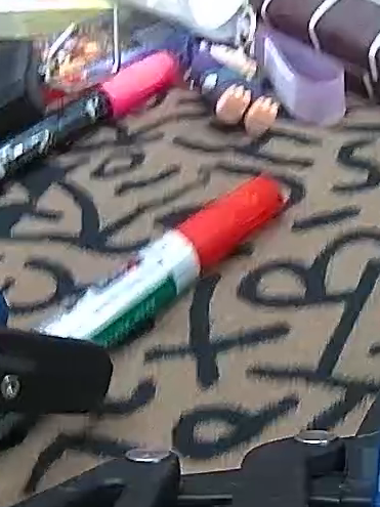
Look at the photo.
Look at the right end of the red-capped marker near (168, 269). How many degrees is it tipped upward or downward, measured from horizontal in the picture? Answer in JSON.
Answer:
{"direction": "up", "degrees": 38}
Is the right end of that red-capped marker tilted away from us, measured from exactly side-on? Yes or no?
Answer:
Yes
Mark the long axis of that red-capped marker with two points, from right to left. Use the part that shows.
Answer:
(279, 184) and (59, 357)
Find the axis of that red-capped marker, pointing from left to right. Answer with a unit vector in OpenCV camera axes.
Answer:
[0.69, -0.52, 0.50]
